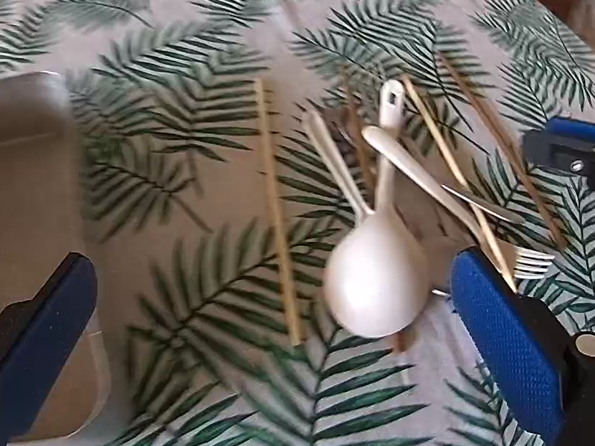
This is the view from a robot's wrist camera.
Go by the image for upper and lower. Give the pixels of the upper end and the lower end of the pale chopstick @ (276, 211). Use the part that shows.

(257, 77) and (296, 346)

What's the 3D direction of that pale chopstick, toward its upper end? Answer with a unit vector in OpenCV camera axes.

x=-0.15, y=-0.86, z=0.49

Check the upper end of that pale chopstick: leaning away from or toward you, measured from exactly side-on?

away

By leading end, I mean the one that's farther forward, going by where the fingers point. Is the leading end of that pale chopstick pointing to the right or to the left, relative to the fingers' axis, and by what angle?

8° left

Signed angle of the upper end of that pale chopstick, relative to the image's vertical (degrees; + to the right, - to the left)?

-8

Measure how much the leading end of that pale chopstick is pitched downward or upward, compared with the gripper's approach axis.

32° up

